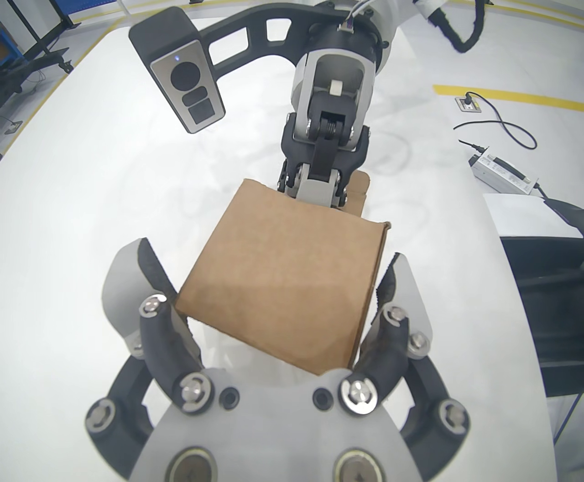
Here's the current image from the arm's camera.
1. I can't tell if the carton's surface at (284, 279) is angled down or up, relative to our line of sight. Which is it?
Up.
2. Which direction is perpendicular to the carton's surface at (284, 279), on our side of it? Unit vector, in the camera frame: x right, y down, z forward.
(0.03, -0.48, -0.88)
